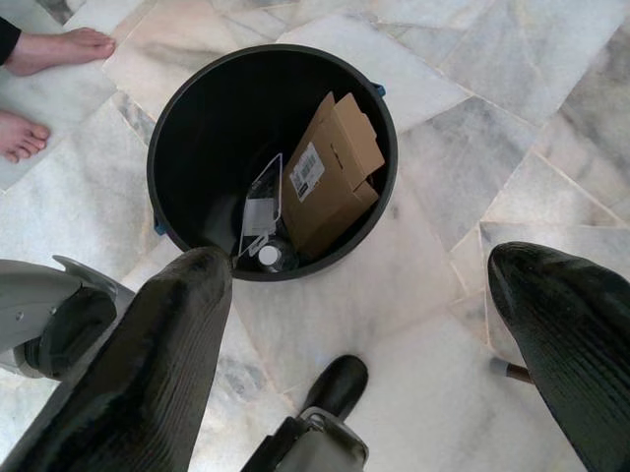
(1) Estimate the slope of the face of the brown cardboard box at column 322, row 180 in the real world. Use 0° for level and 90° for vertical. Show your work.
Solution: Normal (right, down, forward): [-0.87, 0.23, -0.45]
Up: [-0.06, -0.20, -0.98]
Result: 64°
